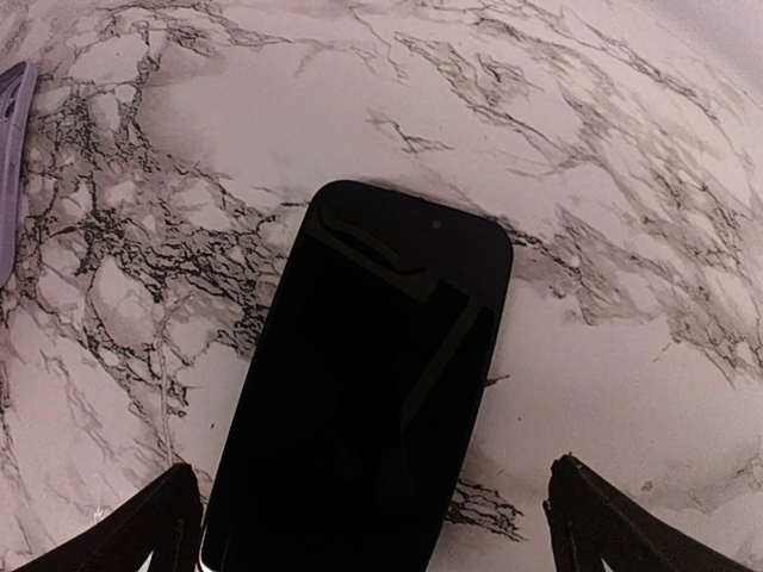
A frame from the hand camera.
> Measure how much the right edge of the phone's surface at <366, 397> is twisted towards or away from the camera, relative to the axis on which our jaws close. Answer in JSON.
{"direction": "away", "degrees": 1}
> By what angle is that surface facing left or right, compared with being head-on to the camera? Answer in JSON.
{"direction": "none", "degrees": 0}
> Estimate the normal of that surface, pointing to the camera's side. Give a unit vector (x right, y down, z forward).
x=0.04, y=-0.27, z=-0.96
